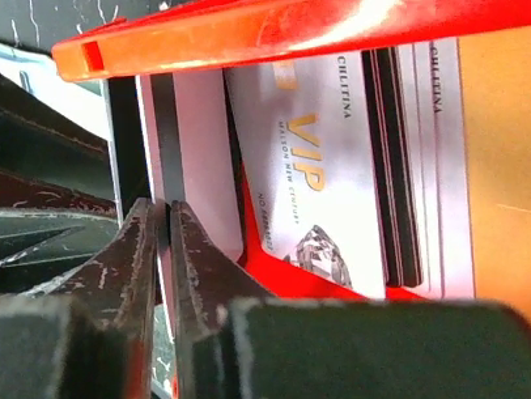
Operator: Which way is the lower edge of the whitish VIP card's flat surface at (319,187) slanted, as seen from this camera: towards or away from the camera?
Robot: away from the camera
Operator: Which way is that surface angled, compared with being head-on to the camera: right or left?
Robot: left
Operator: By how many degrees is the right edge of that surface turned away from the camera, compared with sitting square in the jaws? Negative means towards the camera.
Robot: -48
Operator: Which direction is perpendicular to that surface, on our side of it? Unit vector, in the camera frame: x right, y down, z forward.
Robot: x=-0.63, y=0.39, z=-0.67
